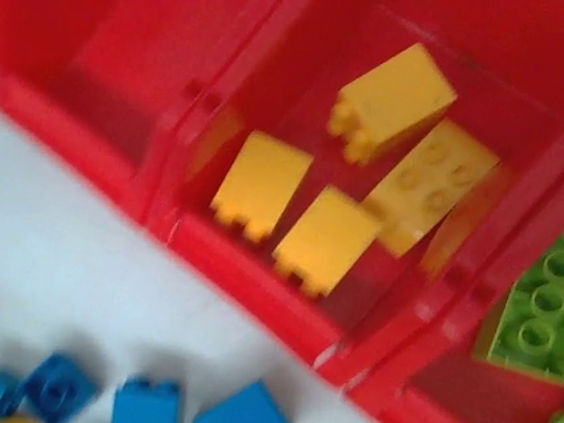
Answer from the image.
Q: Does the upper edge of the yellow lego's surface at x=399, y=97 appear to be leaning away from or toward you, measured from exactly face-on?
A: away from me
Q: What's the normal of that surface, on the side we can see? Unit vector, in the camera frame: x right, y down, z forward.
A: (0.03, -0.26, -0.97)
